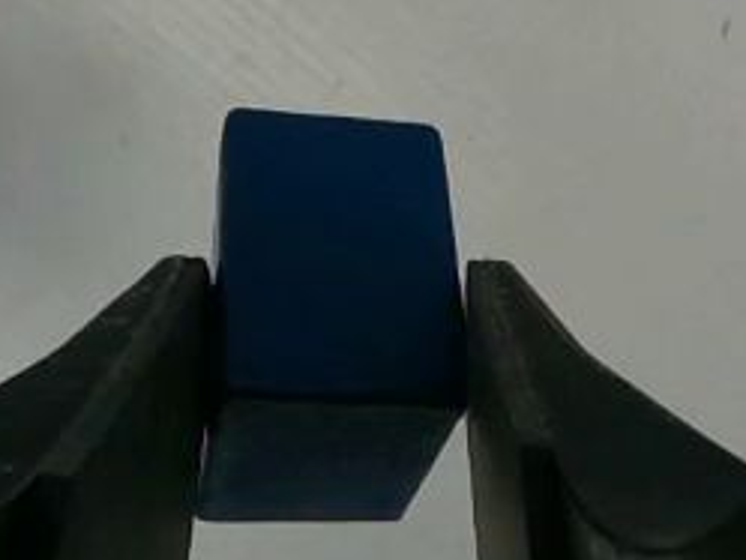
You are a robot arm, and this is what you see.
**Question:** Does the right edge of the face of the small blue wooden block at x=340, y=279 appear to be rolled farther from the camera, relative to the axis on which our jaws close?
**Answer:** Yes

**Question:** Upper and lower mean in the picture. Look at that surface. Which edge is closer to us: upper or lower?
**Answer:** Lower

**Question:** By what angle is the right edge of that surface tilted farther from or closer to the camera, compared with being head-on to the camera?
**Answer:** 9 degrees farther

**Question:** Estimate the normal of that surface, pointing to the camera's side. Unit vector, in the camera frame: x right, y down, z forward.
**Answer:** [0.16, -0.47, -0.87]

